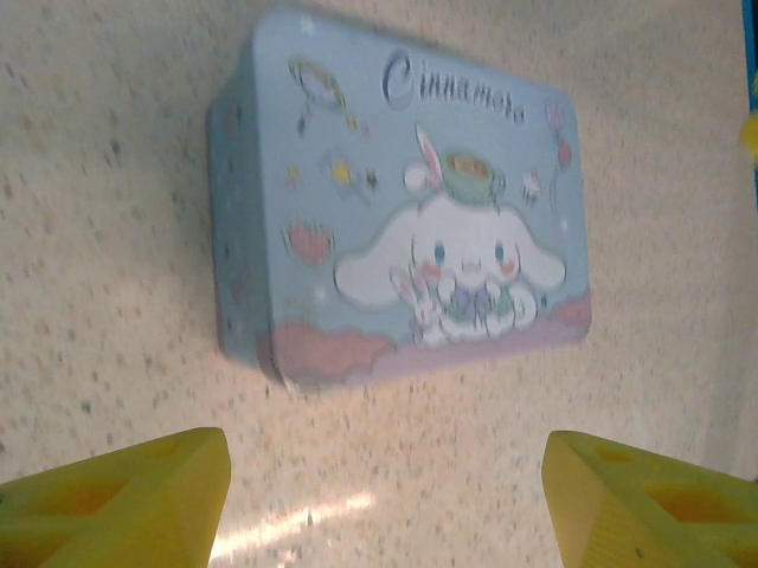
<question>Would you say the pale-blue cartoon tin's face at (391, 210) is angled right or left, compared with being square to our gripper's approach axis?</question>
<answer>Right</answer>
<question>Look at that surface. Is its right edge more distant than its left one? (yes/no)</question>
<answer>Yes</answer>
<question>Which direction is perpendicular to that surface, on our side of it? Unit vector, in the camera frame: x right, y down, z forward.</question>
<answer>[0.55, -0.05, -0.83]</answer>
